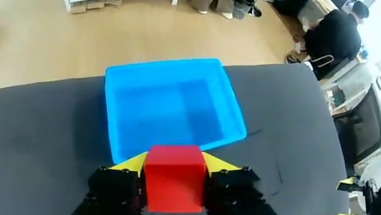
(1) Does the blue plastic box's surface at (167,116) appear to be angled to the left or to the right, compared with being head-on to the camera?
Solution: to the right
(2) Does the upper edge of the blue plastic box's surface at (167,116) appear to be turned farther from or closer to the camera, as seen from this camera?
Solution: farther from the camera
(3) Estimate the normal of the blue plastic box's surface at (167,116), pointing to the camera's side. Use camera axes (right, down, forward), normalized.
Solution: x=0.28, y=-0.35, z=-0.89
